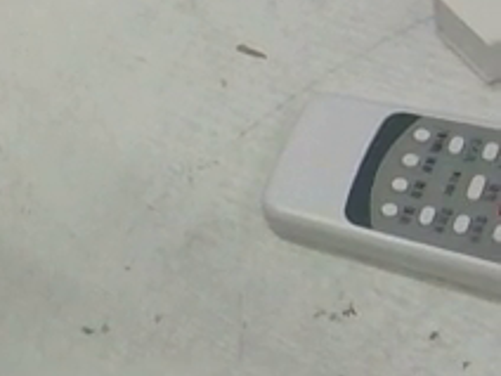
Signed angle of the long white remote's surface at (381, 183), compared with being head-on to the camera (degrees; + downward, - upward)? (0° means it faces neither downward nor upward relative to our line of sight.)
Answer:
-29
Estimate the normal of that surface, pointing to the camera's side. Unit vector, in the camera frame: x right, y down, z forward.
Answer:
[-0.20, -0.47, -0.86]
